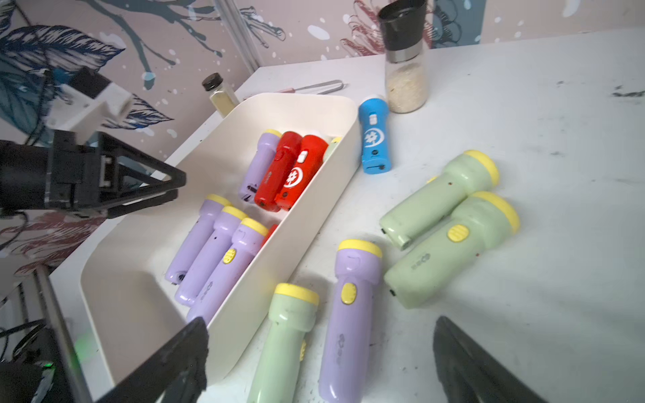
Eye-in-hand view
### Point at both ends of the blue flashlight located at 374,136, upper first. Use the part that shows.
372,96 and 376,173

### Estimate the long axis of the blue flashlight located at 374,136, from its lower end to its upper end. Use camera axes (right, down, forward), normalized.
[0.07, -0.88, 0.47]

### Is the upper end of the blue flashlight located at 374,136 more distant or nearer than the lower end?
More distant.

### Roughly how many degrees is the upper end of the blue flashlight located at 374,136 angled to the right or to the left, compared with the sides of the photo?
3 deg left.

